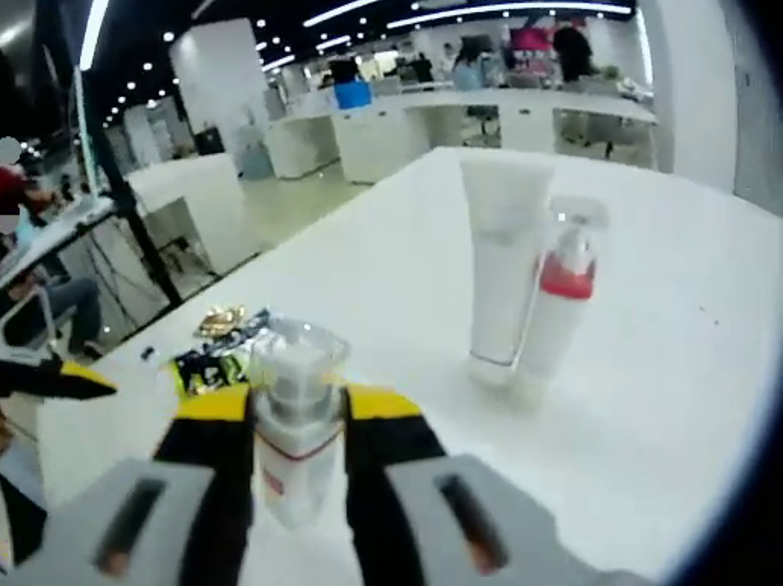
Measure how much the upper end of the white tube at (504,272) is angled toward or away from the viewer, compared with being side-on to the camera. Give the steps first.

Ends: upper (505,159); lower (486,383)
Axis, lower to upper (right, down, forward): [-0.09, -0.83, -0.55]
Result: Toward by 34°.

